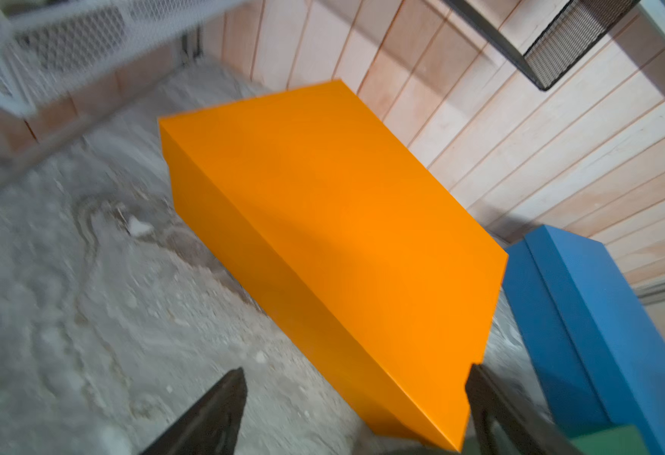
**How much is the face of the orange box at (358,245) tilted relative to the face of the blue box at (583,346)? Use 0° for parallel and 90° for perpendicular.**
87°

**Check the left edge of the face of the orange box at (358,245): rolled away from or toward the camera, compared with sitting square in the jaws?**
toward the camera

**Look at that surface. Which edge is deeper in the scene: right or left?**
the right edge

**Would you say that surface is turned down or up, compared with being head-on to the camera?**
up

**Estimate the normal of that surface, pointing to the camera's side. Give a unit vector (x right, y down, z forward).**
(0.34, -0.50, -0.79)

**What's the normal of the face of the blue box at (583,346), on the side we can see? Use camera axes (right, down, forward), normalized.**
(-0.96, -0.18, -0.23)

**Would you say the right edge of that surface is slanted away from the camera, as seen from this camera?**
no

